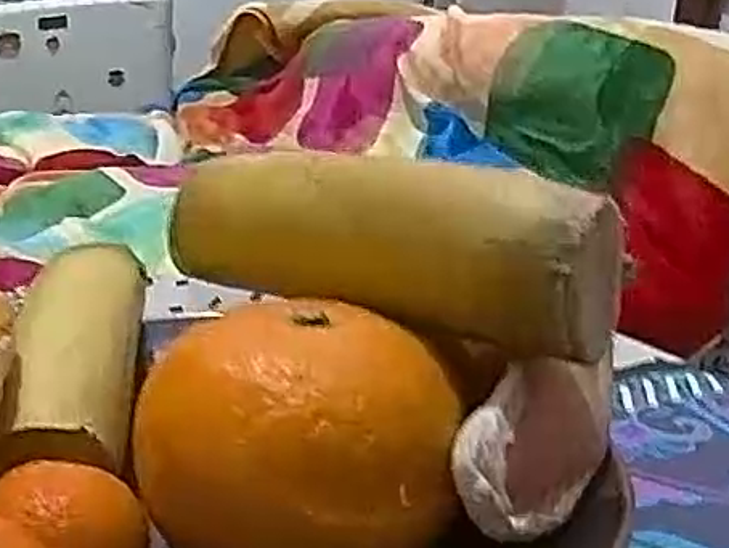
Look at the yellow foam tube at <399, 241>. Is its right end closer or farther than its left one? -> closer
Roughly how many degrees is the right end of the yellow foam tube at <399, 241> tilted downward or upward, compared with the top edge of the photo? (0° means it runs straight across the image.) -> downward by 11 deg
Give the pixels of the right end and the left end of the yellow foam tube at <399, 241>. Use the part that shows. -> <622, 294> and <173, 207>
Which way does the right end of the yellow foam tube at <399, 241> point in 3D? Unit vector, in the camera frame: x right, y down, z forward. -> x=0.77, y=0.17, z=-0.61
